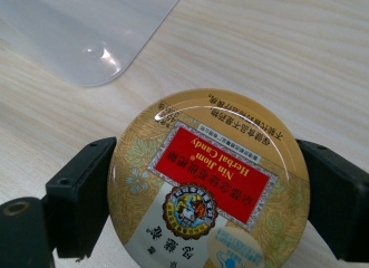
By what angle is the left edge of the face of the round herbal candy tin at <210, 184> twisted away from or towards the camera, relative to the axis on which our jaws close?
Away by 2°.

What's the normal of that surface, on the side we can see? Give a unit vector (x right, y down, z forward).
[-0.01, -0.18, -0.98]

